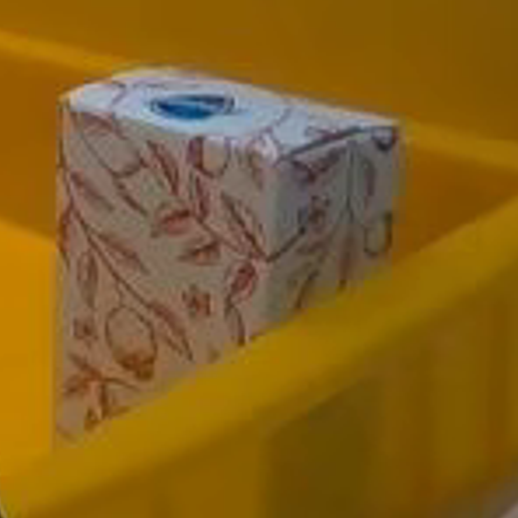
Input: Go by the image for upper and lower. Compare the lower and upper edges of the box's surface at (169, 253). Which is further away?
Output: The lower edge.
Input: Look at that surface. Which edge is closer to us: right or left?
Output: The right edge.
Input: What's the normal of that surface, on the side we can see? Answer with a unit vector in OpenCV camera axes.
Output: [-0.64, 0.28, -0.72]
